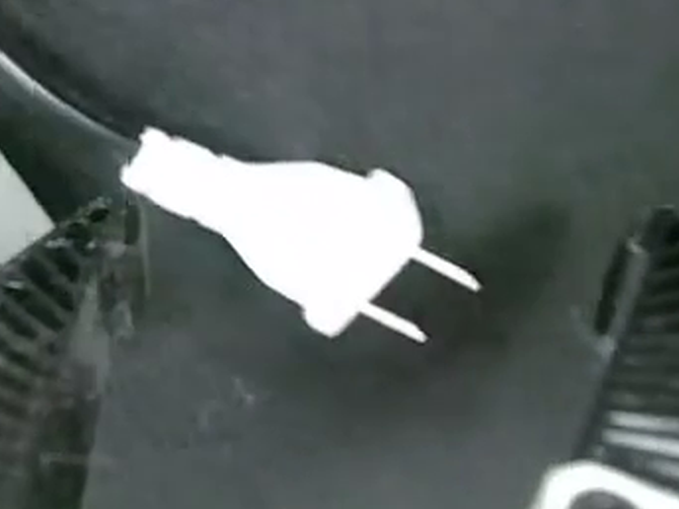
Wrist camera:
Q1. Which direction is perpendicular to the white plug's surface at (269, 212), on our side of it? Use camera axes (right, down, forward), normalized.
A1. x=0.10, y=0.52, z=-0.85

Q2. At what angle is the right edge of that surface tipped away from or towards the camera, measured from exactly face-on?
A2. away by 2°

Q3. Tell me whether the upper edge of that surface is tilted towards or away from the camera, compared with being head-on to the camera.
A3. towards

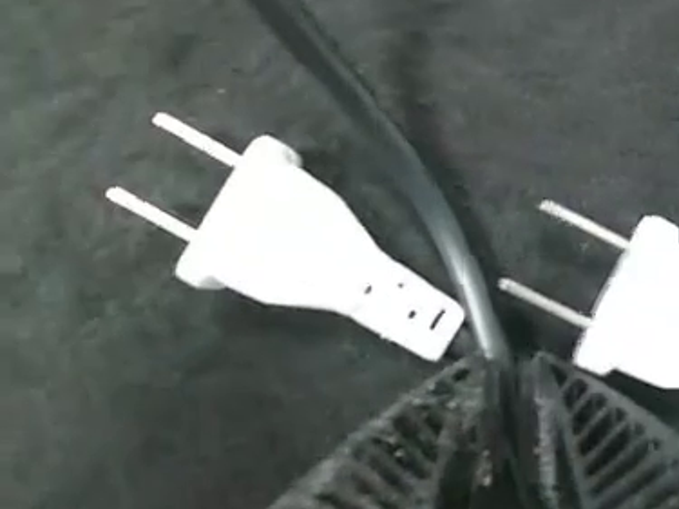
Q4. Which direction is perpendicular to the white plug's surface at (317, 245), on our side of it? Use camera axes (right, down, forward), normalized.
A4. x=-0.05, y=-0.08, z=-1.00

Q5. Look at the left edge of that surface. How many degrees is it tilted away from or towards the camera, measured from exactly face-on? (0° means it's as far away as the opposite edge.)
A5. away by 4°

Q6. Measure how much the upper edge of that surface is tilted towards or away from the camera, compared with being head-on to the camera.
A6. away by 5°

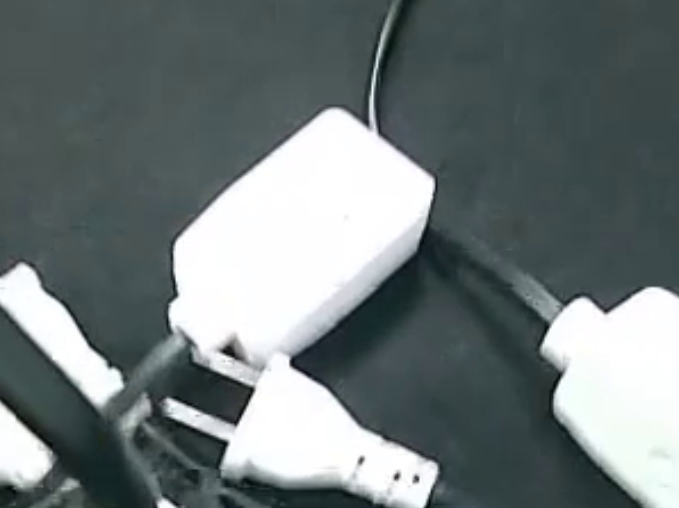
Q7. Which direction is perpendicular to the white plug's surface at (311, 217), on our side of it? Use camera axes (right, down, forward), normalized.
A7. x=0.04, y=-0.51, z=-0.86

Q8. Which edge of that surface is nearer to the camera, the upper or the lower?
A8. lower

